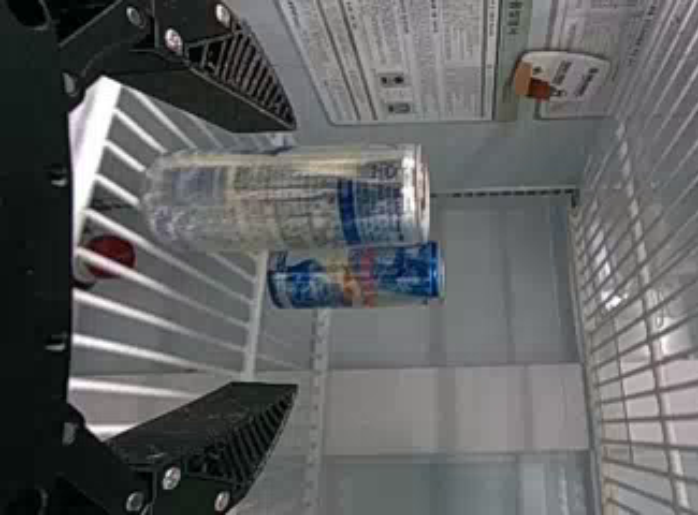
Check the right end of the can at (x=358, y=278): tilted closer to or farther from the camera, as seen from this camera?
closer to the camera
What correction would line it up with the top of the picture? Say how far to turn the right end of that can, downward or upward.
turn it downward by 4 degrees
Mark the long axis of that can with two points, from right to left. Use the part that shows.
(x=443, y=272) and (x=267, y=284)
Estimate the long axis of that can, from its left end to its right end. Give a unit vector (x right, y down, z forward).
(0.97, -0.07, -0.23)
